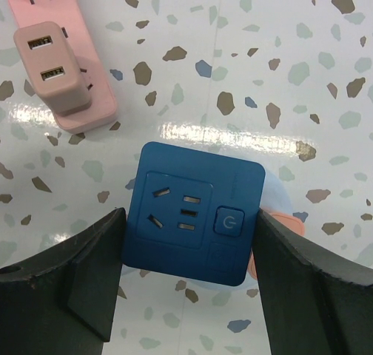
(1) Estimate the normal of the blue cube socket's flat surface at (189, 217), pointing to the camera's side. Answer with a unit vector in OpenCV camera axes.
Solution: x=0.00, y=-0.03, z=-1.00
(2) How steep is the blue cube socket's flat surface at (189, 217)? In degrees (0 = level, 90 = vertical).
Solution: 3°.
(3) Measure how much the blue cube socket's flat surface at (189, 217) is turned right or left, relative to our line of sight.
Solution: 1° right.
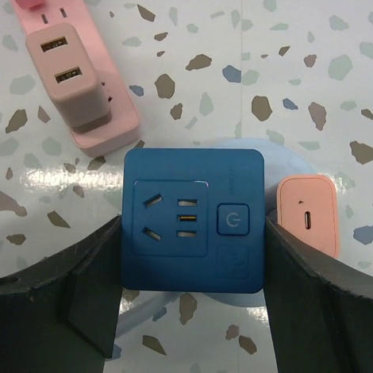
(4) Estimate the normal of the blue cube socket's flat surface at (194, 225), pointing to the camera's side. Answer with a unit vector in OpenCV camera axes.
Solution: x=-0.07, y=-0.11, z=-0.99
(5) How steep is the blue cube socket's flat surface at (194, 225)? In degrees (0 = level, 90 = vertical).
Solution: 2°.
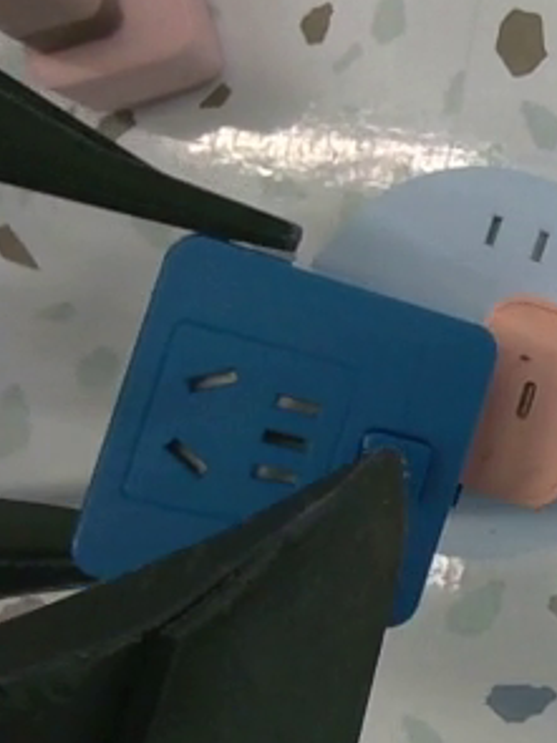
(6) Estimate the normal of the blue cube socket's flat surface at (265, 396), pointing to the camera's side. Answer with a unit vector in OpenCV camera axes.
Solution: x=0.01, y=0.10, z=-0.99
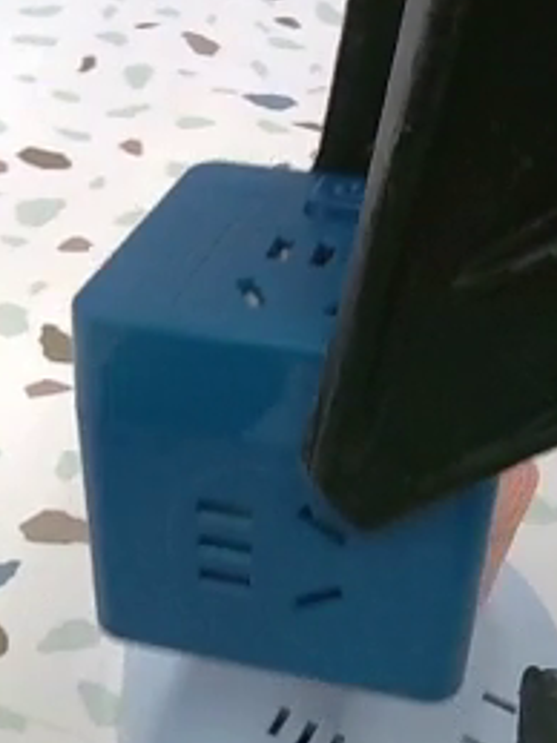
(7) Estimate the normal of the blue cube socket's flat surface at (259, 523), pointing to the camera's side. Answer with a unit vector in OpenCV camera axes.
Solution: x=-0.21, y=0.42, z=-0.88
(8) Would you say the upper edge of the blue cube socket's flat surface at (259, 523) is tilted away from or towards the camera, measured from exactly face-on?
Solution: Towards the camera.
